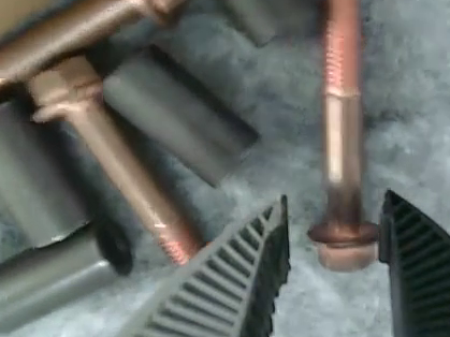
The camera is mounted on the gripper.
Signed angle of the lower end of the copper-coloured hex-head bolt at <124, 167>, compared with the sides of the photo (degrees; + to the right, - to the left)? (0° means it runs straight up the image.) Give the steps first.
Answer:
Ends: lower <192, 258>; upper <49, 67>
Result: 37
